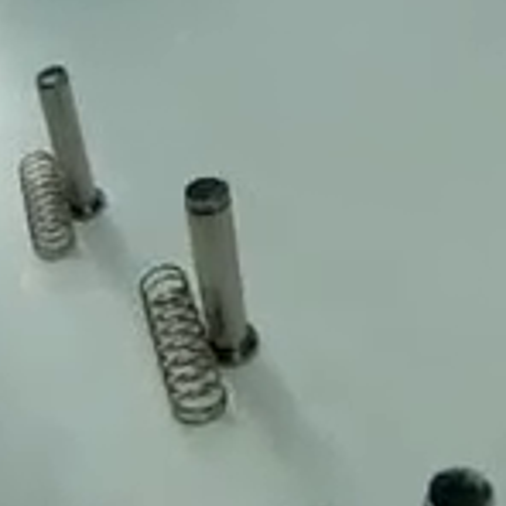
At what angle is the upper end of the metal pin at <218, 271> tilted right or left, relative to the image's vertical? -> 9° left
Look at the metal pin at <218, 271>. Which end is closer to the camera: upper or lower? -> Upper
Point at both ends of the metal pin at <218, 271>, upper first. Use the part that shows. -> <204, 178> and <234, 364>
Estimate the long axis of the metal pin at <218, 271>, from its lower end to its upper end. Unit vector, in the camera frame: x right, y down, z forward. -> [-0.08, -0.74, -0.67]
